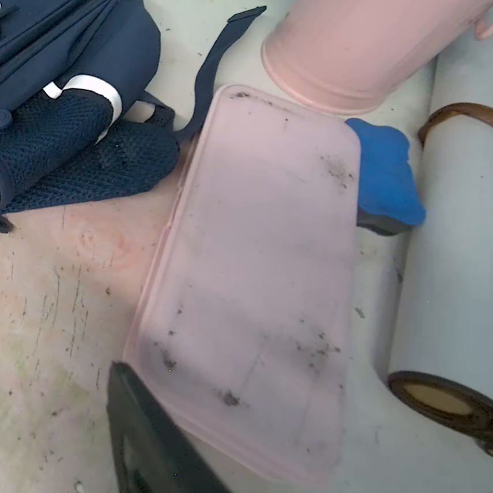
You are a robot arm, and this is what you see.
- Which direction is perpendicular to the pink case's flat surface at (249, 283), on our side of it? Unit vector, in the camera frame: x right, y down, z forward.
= x=0.46, y=-0.39, z=-0.80
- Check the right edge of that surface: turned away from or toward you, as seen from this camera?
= away
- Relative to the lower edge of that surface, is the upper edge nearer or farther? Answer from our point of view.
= farther
